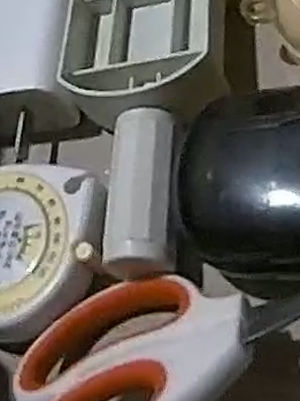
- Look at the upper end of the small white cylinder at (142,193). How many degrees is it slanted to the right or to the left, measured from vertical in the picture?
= to the right by 4 deg
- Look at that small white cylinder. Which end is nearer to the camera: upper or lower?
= the lower end
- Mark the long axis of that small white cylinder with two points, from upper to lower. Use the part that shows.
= (147,106) and (137,280)
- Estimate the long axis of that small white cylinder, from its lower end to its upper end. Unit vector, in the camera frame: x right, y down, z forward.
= (0.05, -0.92, 0.38)
